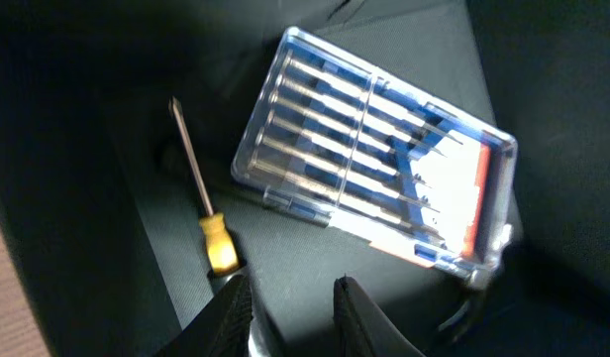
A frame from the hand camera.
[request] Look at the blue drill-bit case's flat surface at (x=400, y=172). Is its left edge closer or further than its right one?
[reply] Closer.
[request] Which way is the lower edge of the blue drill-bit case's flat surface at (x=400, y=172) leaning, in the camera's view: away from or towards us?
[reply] Towards us.
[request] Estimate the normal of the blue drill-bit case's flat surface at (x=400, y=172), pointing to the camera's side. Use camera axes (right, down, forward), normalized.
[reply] (0.37, -0.10, -0.92)
